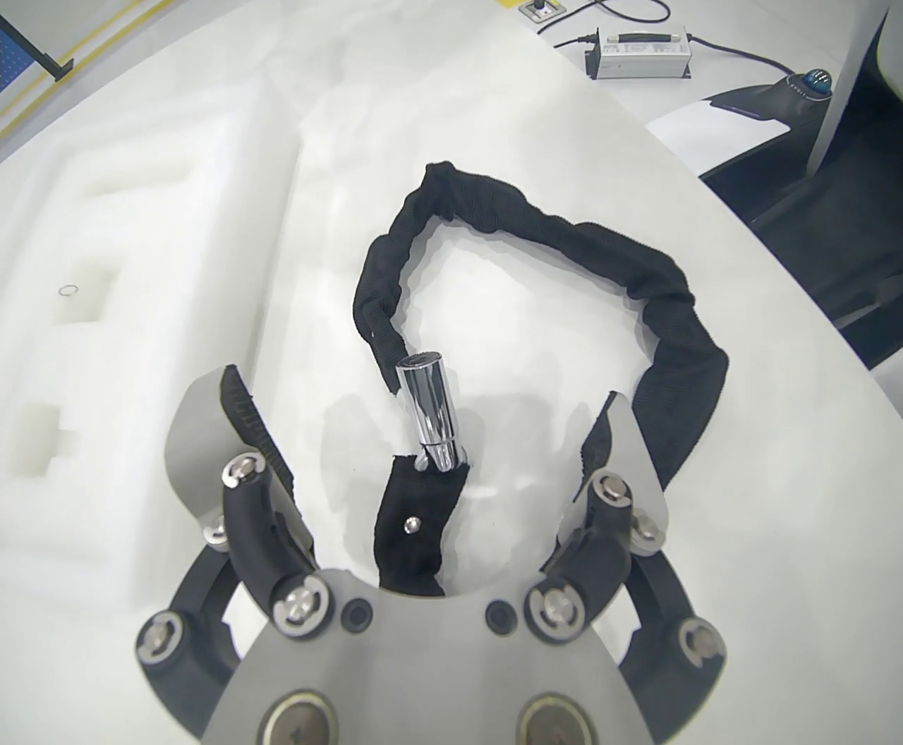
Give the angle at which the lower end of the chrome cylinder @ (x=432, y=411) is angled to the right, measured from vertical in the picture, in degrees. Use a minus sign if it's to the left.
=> 16
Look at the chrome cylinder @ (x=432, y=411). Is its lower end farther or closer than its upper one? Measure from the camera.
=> farther
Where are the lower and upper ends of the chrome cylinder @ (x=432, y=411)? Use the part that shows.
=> (x=449, y=470) and (x=415, y=353)
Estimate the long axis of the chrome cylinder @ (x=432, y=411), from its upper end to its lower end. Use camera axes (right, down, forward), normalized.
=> [0.22, 0.89, 0.39]
